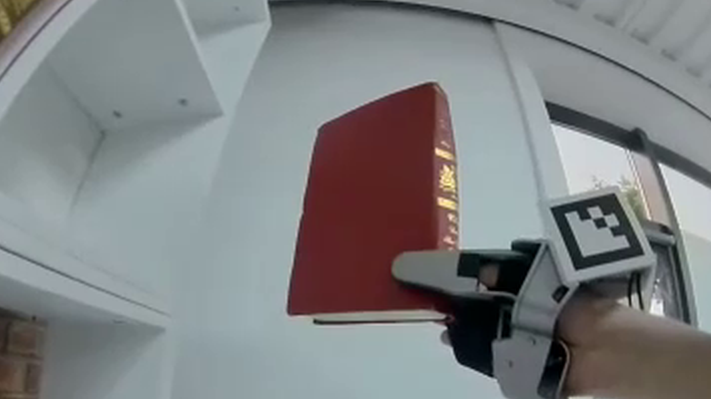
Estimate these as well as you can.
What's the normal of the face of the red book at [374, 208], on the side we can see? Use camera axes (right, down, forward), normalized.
(-0.44, -0.51, -0.73)
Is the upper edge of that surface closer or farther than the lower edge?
Farther.
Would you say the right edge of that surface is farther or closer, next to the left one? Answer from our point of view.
Closer.
